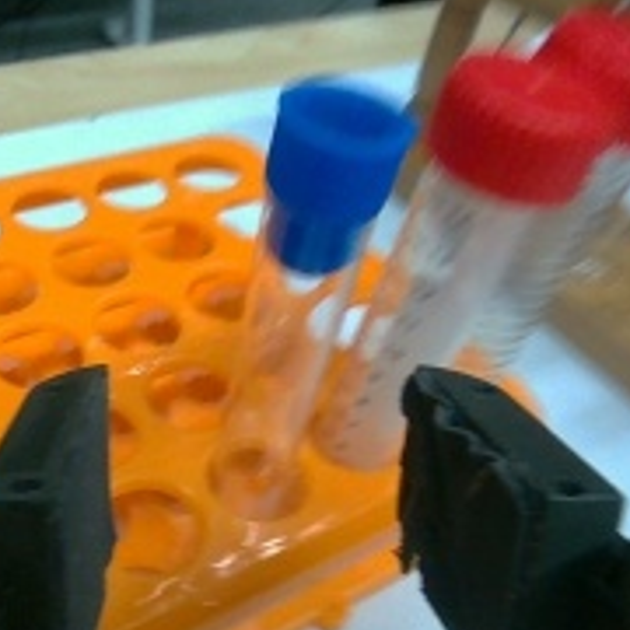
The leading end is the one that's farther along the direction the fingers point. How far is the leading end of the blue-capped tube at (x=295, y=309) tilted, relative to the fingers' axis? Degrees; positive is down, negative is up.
56
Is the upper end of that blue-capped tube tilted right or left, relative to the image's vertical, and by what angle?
Right by 14 deg.
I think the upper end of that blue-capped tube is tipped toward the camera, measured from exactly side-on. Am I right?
Yep.
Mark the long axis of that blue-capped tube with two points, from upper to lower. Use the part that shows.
(x=350, y=85) and (x=245, y=516)
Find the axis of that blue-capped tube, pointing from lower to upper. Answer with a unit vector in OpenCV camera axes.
(0.19, -0.71, -0.68)
